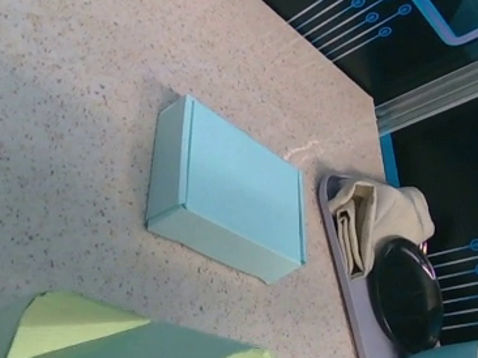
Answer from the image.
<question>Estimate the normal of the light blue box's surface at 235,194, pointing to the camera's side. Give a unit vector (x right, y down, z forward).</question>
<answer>[0.73, -0.33, -0.59]</answer>
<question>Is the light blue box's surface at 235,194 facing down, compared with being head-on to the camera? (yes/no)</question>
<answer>no</answer>
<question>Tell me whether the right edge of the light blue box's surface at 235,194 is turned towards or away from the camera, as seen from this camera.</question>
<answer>away</answer>
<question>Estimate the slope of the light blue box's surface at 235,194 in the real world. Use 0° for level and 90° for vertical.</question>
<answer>0°</answer>
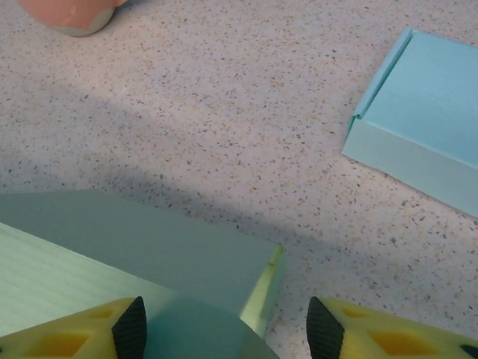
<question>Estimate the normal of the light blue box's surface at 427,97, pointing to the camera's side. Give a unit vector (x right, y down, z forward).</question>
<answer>[-0.10, -0.46, -0.88]</answer>
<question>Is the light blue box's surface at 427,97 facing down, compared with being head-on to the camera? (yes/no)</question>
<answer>no</answer>
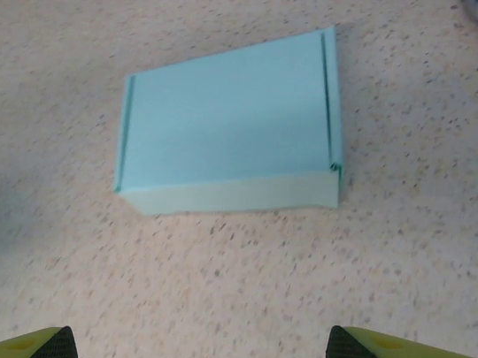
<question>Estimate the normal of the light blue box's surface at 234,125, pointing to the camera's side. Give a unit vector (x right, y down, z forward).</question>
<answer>[-0.26, -0.37, -0.89]</answer>
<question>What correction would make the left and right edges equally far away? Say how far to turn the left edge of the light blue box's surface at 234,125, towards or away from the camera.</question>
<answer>turn it 18° towards the camera</answer>
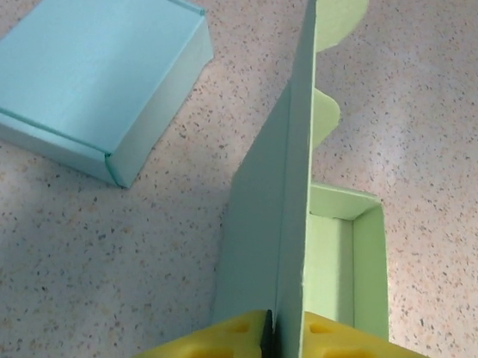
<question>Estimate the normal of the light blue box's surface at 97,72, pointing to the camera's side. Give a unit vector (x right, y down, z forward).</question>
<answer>[0.14, -0.42, -0.90]</answer>
